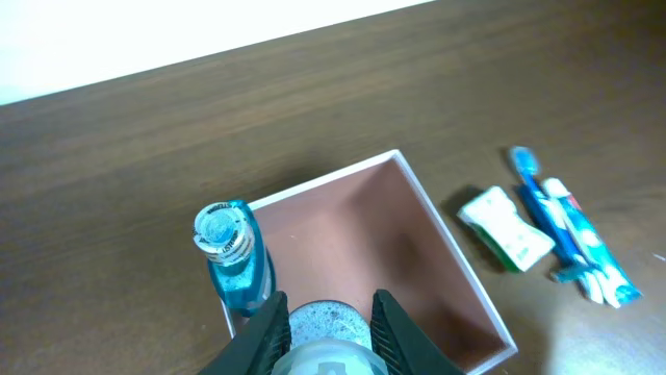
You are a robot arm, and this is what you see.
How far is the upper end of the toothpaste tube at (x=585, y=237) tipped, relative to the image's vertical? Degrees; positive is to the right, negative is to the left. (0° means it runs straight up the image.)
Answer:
-33
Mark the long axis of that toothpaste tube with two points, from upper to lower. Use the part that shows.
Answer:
(x=548, y=178) and (x=629, y=304)
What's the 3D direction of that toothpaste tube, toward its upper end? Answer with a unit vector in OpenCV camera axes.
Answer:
(-0.33, -0.87, 0.36)
